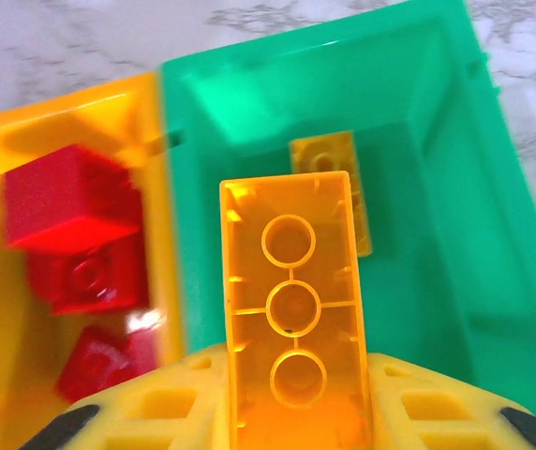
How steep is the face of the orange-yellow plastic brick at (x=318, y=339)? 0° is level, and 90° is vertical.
4°.

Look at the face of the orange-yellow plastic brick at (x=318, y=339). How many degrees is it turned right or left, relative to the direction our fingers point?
6° left.

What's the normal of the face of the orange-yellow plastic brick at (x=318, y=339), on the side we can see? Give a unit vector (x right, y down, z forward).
[-0.17, -0.27, -0.95]

